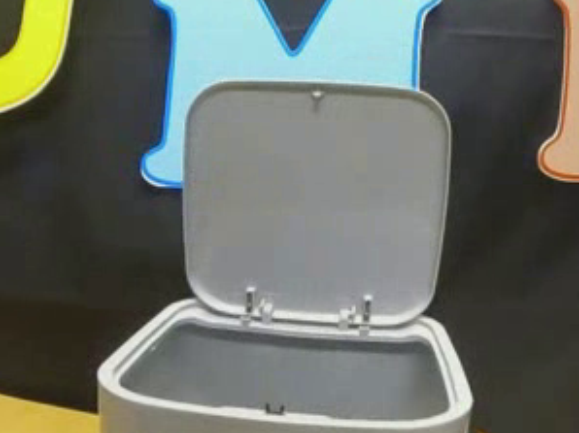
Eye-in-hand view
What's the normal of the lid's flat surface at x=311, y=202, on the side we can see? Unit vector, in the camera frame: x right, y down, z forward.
(-0.10, 0.31, -0.95)
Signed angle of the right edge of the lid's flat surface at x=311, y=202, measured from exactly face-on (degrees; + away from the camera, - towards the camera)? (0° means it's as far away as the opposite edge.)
-4
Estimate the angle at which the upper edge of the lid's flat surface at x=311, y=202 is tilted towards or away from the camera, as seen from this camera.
17 degrees towards the camera.
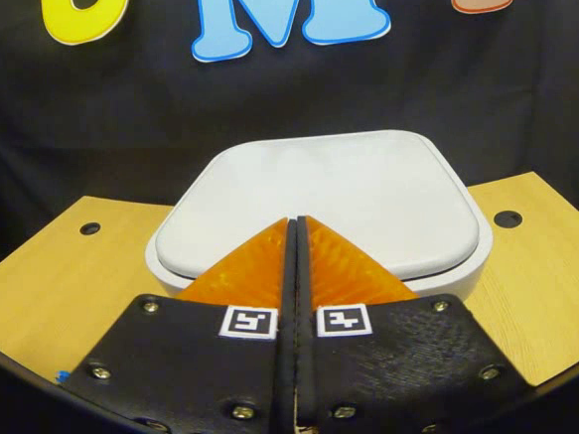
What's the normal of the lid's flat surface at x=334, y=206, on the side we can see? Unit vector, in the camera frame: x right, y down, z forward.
(-0.11, -0.78, -0.61)
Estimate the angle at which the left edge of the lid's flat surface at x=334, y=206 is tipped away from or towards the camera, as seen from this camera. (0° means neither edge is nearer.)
5 degrees away from the camera.
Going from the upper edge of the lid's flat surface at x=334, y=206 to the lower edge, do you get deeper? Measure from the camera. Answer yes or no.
No.
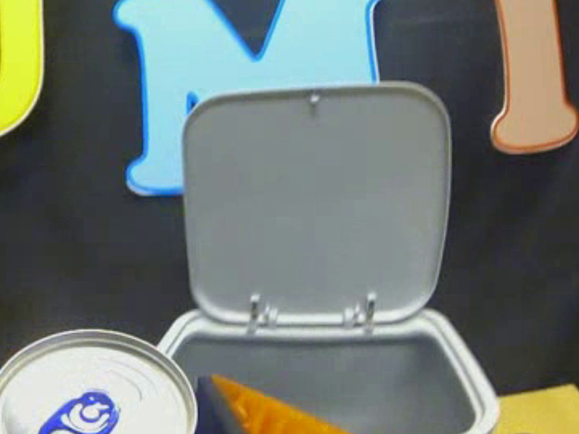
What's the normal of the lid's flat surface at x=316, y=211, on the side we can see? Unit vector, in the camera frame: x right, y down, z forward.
(0.01, 0.37, -0.93)
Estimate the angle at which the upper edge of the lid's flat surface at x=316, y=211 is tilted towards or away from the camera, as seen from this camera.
21 degrees towards the camera.
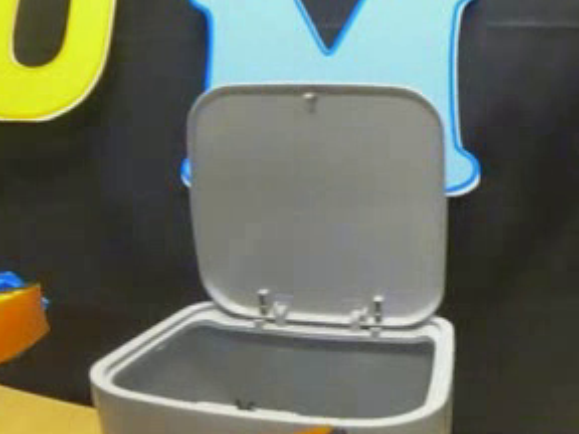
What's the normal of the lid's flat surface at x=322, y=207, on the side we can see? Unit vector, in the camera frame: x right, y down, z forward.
(-0.25, 0.32, -0.92)
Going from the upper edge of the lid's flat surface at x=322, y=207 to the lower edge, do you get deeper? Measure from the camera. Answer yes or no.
Yes.
